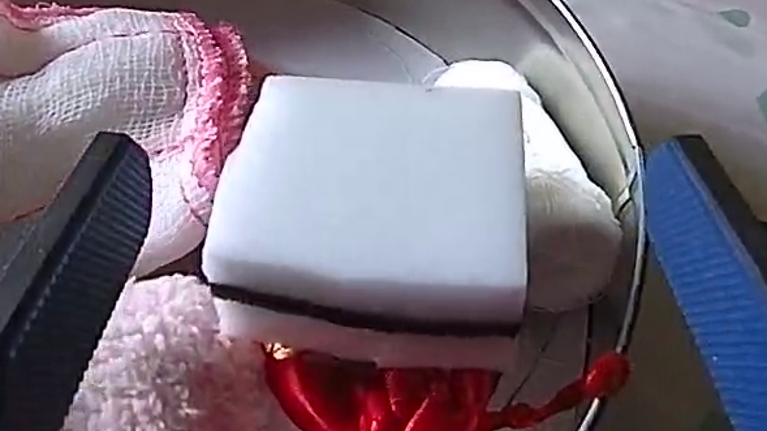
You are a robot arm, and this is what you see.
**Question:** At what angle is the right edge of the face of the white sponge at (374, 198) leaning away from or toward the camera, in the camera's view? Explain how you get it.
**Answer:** Normal (right, down, forward): [-0.05, -0.58, -0.82]
Result: toward the camera by 4 degrees

